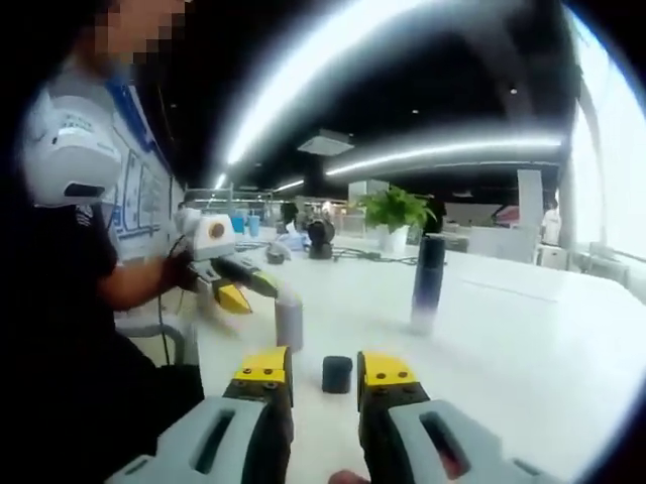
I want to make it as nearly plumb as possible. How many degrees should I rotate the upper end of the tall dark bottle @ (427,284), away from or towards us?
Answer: Turn it towards us by 1 degree
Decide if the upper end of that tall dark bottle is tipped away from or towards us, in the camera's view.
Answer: Towards
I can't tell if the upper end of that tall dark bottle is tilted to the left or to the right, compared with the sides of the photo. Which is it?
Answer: Right
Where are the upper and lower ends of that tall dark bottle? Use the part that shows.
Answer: (433,235) and (419,332)
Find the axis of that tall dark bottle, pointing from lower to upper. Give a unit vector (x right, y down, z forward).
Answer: x=0.04, y=-0.99, z=-0.10
